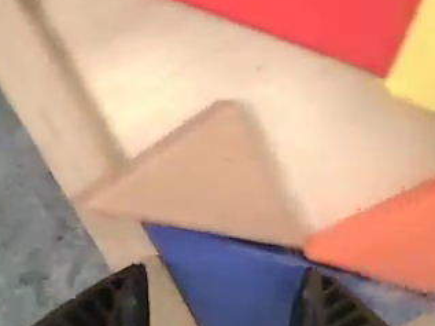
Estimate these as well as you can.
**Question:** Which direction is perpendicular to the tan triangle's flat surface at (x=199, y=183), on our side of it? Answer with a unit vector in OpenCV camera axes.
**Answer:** x=0.15, y=0.34, z=-0.93

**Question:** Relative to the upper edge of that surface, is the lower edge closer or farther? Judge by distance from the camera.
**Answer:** Farther.

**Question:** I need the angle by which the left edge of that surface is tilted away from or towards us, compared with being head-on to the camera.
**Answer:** Towards by 8°.

